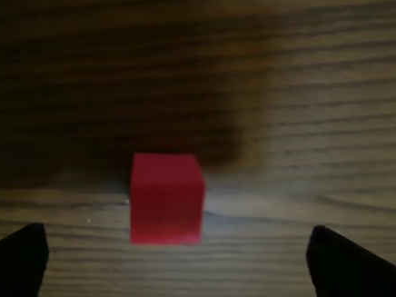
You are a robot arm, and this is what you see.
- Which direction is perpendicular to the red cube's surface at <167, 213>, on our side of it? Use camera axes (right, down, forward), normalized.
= (0.20, 0.29, -0.94)
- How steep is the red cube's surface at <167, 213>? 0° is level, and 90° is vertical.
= 4 degrees
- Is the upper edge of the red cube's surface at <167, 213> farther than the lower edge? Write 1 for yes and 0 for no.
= 0
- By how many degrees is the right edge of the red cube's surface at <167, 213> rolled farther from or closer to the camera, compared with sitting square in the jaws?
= farther by 11 degrees
